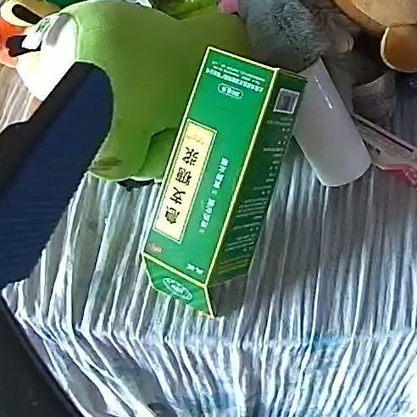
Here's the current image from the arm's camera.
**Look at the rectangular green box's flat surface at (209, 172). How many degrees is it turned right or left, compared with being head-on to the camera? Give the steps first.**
Normal (right, down, forward): x=-0.46, y=0.11, z=-0.88
Result: Left by 27°

